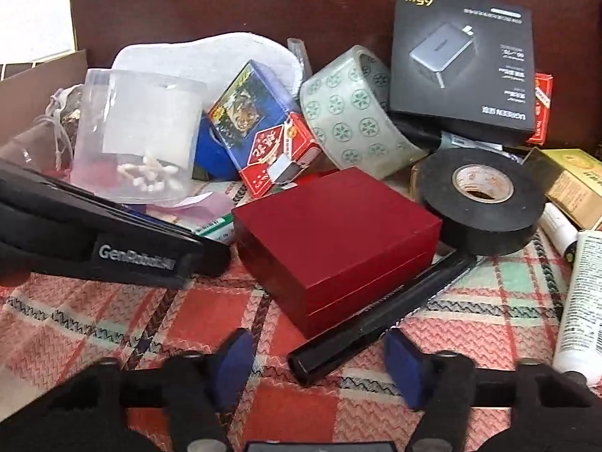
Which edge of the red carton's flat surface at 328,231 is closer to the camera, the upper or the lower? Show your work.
Normal (right, down, forward): x=-0.03, y=-0.80, z=-0.60
Result: Lower

